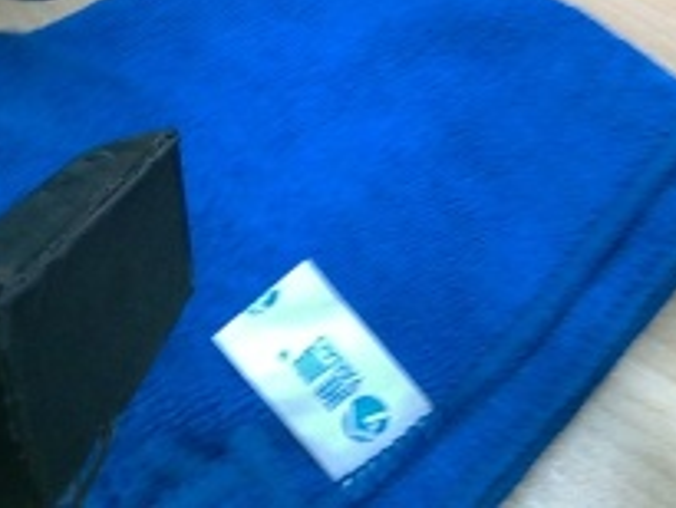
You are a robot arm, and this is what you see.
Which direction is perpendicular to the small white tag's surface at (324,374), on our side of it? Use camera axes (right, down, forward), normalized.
x=-0.13, y=-0.42, z=-0.90
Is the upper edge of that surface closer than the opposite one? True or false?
false
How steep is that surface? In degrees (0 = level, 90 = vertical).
3°
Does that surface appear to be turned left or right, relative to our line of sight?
left
